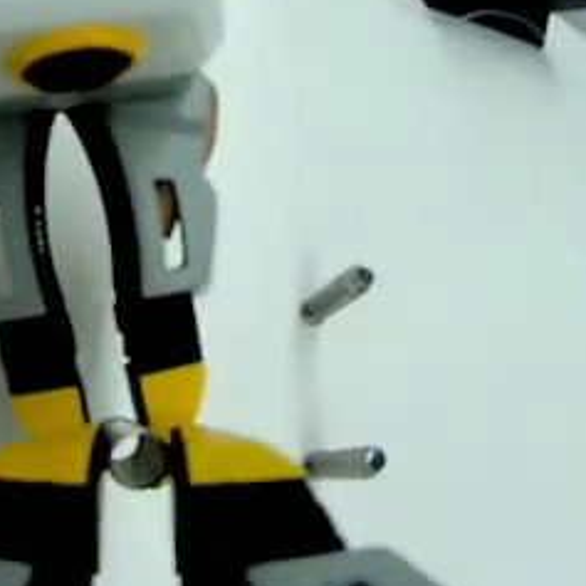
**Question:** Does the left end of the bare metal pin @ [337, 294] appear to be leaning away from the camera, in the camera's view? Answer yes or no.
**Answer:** yes

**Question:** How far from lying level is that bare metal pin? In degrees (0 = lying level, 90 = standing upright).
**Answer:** 89 degrees

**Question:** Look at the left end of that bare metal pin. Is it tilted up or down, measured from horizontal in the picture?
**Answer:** down

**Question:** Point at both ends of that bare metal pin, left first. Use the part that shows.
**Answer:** [303, 318] and [369, 270]

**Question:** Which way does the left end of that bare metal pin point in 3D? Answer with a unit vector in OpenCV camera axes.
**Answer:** x=-0.43, y=0.35, z=0.83

